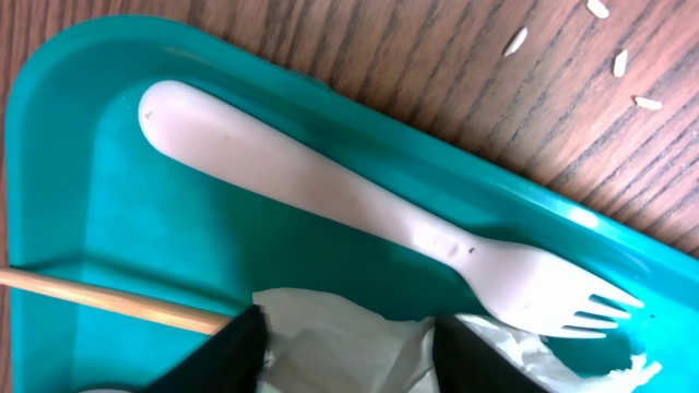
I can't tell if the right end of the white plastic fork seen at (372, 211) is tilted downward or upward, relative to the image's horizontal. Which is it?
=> downward
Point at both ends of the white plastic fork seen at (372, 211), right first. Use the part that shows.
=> (629, 333) and (140, 101)
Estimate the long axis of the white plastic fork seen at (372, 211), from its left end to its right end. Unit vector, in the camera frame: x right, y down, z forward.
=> [0.90, 0.43, 0.03]
